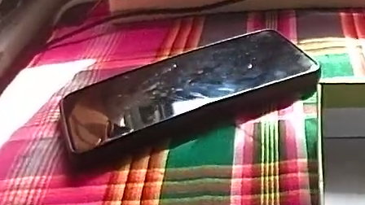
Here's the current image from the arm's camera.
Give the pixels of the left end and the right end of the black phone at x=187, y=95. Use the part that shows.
x=61, y=139 and x=316, y=58
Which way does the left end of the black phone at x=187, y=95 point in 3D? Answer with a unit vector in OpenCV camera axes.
[-0.95, 0.28, -0.15]
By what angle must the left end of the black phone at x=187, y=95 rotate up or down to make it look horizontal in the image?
turn it up by 18°
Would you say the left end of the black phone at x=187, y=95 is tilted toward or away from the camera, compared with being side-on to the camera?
toward
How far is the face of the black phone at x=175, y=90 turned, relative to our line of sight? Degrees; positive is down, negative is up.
-59
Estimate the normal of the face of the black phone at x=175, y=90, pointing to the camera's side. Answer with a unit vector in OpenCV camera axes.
[-0.17, -0.83, -0.53]
